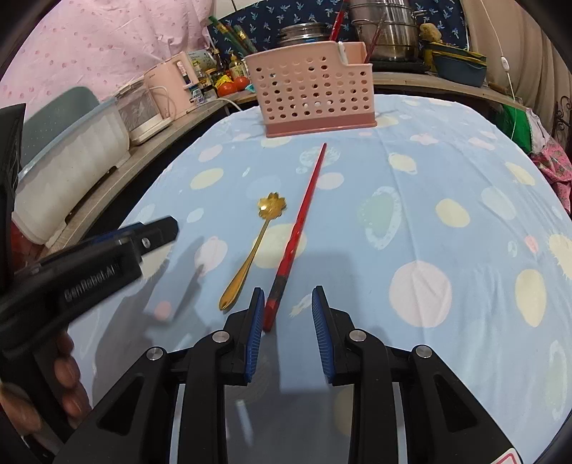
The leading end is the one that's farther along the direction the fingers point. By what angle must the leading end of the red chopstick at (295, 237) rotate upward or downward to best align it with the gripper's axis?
Turn it downward by 37°.
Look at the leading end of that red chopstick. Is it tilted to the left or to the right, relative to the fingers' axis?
To the right.
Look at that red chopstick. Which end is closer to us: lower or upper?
The lower end.
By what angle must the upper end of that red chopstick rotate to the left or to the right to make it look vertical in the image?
Turn it to the left by 18°.
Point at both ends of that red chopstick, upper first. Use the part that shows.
(325, 143) and (263, 330)
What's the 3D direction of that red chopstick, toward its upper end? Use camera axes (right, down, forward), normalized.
x=0.27, y=-0.74, z=0.62
